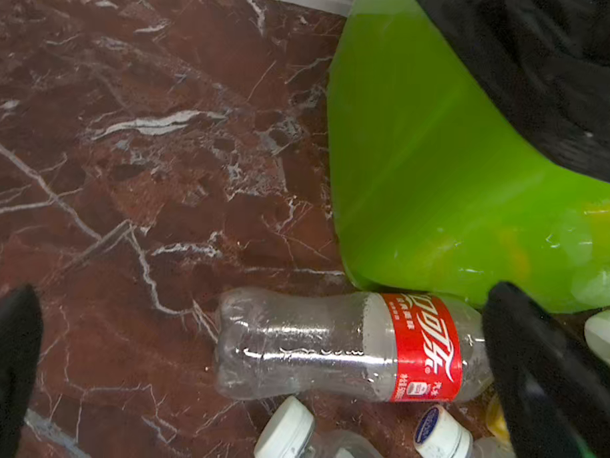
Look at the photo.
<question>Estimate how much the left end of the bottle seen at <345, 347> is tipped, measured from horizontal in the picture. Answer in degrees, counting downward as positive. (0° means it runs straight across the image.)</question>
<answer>-2</answer>
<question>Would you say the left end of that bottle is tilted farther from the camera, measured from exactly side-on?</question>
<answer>no</answer>
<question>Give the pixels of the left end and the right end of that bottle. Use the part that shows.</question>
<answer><216, 341> and <486, 353></answer>
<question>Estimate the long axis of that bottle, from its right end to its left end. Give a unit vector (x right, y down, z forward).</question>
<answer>(-0.99, -0.03, -0.16)</answer>
